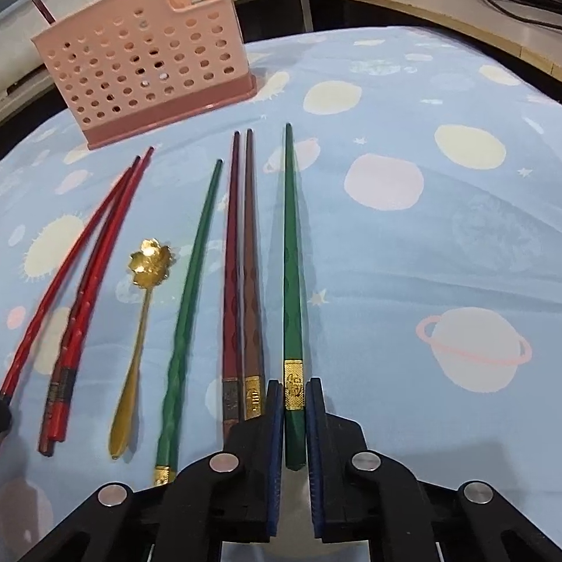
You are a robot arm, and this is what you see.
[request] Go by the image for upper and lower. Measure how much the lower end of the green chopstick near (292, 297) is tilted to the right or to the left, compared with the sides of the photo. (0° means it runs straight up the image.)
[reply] To the right by 1 deg
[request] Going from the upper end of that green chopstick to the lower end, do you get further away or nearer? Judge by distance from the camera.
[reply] Nearer
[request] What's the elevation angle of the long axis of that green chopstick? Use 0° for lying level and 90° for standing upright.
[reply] 7 deg
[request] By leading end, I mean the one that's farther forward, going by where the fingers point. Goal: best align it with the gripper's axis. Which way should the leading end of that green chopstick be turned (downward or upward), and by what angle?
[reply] Turn it downward by 36 deg
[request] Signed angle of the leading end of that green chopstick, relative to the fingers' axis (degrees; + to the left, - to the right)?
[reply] 2
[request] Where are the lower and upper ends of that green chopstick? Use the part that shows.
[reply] (296, 470) and (289, 123)
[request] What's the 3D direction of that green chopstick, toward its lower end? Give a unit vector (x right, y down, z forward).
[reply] [-0.01, 0.73, -0.68]
